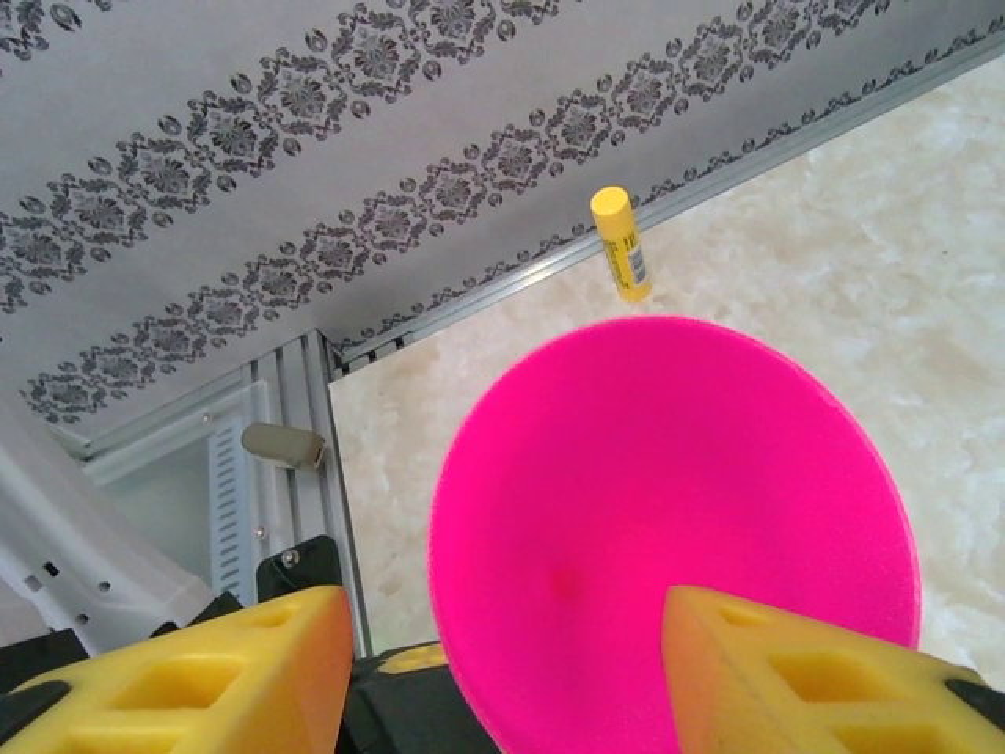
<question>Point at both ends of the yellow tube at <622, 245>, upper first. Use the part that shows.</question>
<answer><604, 188> and <640, 300></answer>
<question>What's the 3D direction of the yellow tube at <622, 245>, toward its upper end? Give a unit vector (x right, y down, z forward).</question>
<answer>x=-0.36, y=-0.49, z=-0.79</answer>
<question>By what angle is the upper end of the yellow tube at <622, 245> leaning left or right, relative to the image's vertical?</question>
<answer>18° left</answer>
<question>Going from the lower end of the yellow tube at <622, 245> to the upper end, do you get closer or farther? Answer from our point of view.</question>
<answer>Closer</answer>
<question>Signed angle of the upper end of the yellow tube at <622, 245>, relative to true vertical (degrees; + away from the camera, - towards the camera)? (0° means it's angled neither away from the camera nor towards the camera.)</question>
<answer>1</answer>
